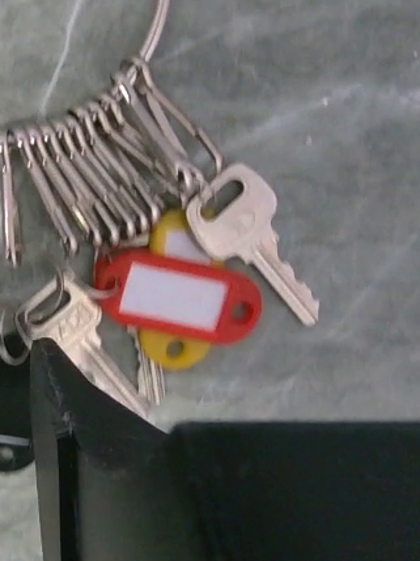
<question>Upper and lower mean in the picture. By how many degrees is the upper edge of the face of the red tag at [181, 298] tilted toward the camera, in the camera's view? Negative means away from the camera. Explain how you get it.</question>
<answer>Normal (right, down, forward): (0.36, 0.18, -0.91)
Result: 13</answer>
